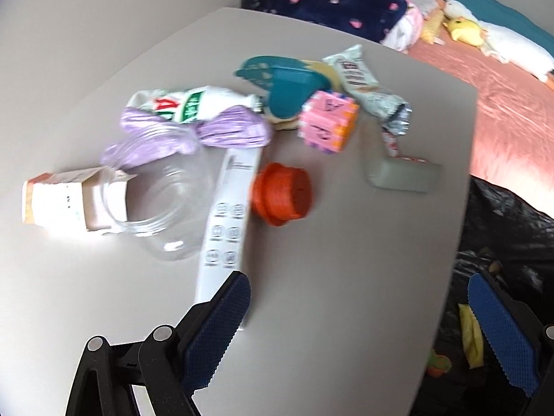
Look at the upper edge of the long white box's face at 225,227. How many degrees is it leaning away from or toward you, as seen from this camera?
26 degrees away

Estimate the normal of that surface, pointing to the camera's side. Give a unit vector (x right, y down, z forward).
[-0.05, -0.49, -0.87]

